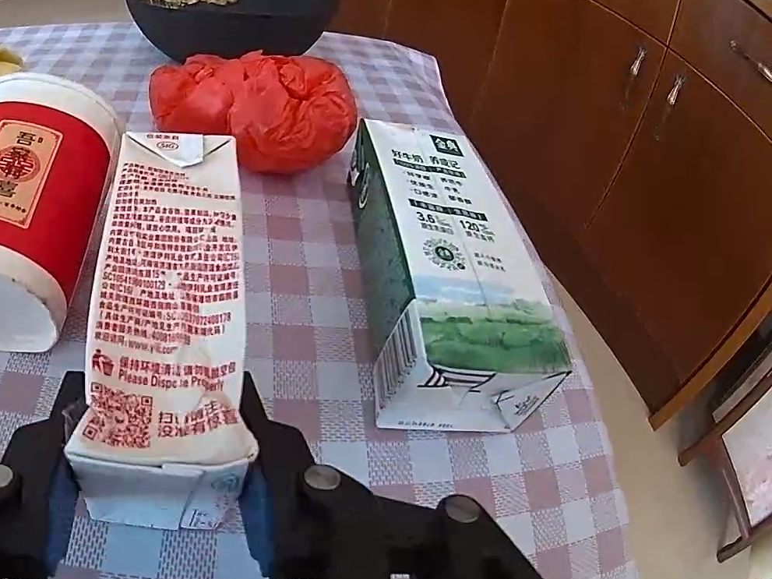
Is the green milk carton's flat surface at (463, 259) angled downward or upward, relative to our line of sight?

Upward.

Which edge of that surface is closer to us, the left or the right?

The left edge.

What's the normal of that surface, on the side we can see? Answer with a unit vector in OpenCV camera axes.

x=0.31, y=-0.68, z=-0.67

